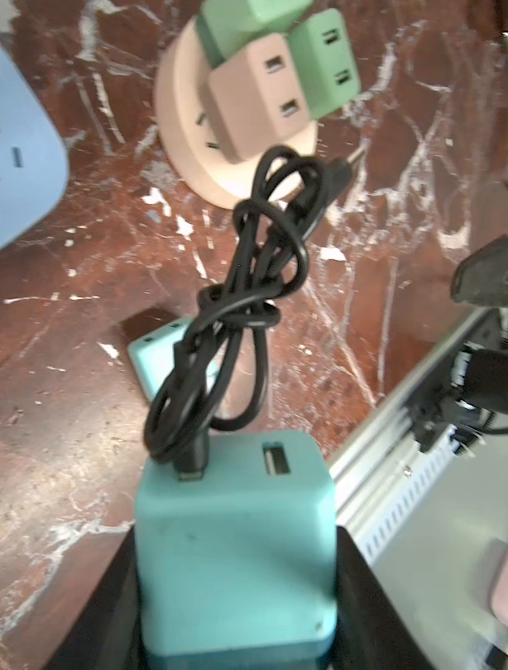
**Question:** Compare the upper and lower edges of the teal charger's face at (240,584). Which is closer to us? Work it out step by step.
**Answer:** Normal (right, down, forward): (0.07, 0.16, -0.98)
Result: Upper

